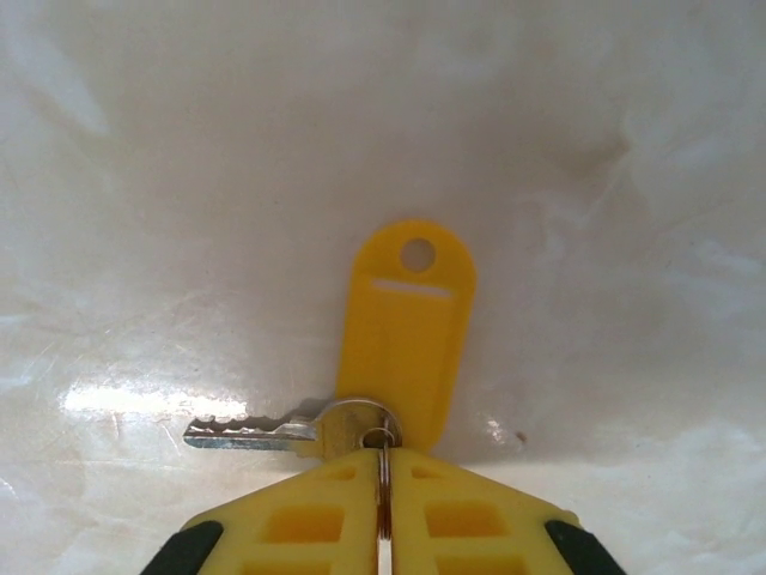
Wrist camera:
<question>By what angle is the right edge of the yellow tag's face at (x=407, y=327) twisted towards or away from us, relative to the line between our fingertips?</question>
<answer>Away by 2 degrees.</answer>
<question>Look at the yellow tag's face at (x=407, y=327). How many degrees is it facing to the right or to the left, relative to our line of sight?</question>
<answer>Right by 6 degrees.</answer>
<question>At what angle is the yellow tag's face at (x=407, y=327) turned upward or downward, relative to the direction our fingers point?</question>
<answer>Up by 8 degrees.</answer>
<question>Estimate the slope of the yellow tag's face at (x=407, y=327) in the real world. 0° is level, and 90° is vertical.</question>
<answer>1 degree.</answer>
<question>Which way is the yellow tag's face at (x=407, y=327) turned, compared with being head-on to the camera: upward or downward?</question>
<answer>Down.</answer>
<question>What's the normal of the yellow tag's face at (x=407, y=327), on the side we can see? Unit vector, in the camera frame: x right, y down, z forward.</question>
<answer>[0.04, 0.29, -0.96]</answer>
